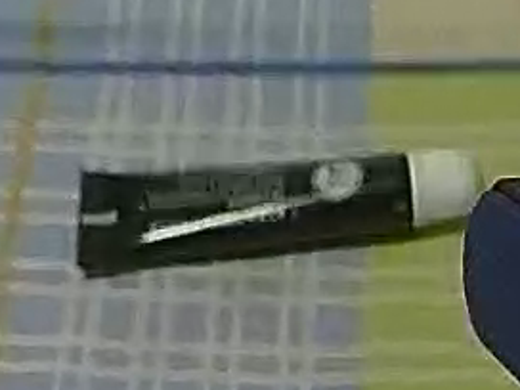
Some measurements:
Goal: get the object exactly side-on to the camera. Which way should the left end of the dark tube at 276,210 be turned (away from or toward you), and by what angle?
Turn it toward me by 3°
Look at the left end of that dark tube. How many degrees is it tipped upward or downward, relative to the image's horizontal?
Downward by 6°
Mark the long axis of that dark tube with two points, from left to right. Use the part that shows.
72,227 and 479,187
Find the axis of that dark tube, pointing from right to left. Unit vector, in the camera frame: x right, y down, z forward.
x=-0.99, y=0.09, z=0.07
